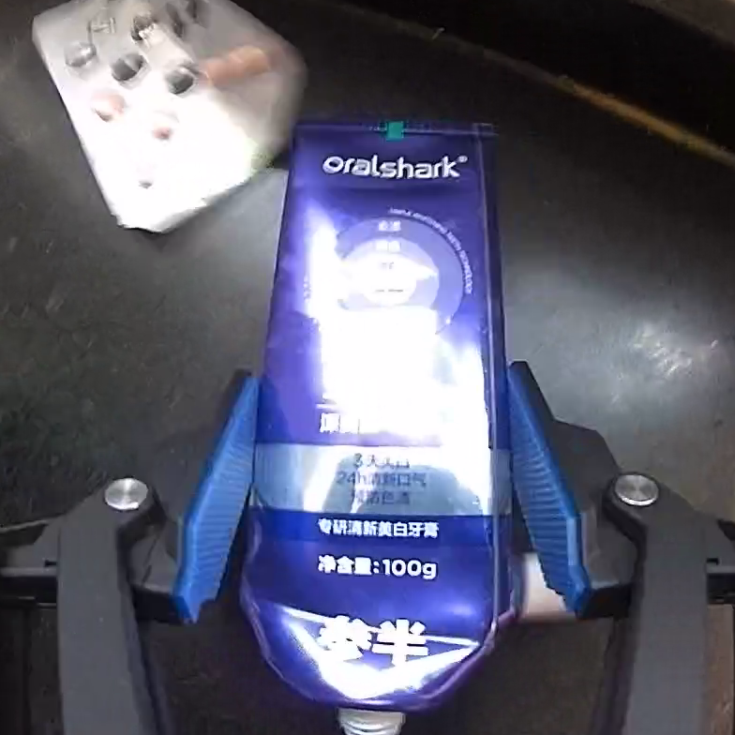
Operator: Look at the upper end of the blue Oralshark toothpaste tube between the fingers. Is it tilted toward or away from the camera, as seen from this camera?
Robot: away from the camera
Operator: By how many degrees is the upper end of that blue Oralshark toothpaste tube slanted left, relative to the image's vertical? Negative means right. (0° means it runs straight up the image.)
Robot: 0
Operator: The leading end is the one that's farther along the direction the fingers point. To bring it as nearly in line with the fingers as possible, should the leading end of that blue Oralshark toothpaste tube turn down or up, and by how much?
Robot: turn it down by 46°
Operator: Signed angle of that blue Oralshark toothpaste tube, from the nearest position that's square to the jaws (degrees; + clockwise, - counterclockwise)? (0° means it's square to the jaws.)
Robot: 0
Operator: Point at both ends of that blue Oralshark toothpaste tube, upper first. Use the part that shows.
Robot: (x=381, y=122) and (x=380, y=710)
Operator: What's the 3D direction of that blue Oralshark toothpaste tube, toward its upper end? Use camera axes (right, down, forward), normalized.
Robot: [0.01, -0.96, 0.29]
